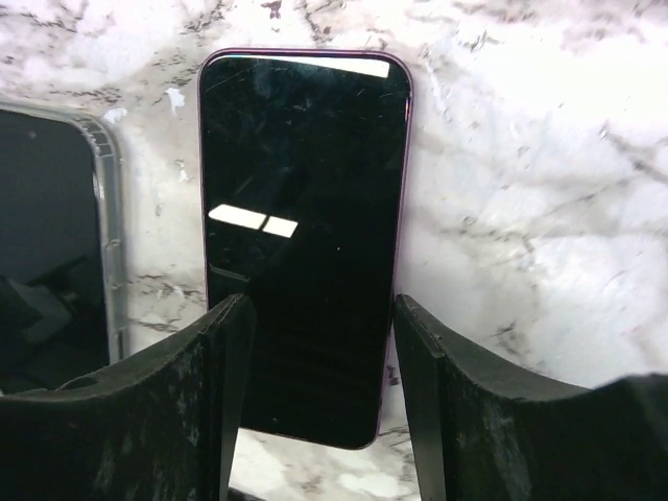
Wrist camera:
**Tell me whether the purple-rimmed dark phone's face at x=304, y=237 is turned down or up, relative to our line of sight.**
down

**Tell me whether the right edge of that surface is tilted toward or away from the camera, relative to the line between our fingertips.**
toward

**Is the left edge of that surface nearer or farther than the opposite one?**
farther

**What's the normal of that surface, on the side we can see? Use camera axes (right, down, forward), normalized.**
(-0.19, 0.32, -0.93)

